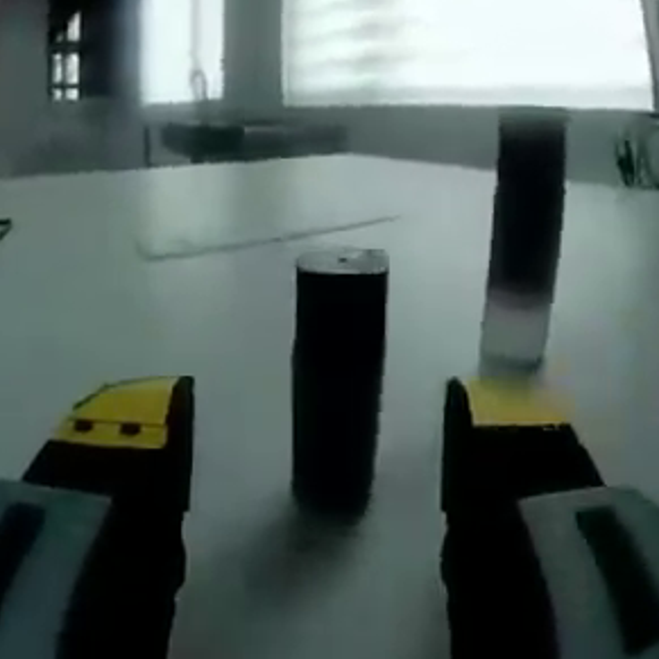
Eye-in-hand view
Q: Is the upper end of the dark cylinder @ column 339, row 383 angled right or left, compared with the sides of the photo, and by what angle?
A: 4° right
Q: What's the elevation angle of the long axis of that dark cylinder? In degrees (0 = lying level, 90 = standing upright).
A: 88°
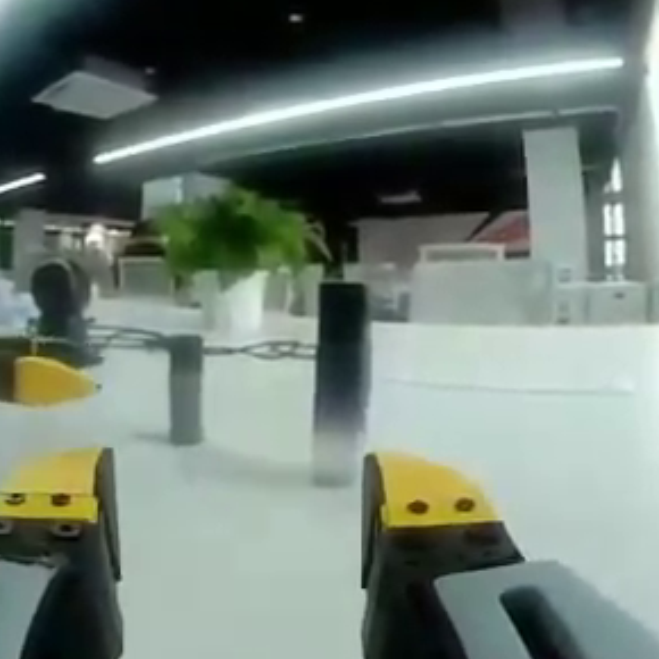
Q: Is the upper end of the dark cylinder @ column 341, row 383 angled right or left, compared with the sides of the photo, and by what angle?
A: 3° right
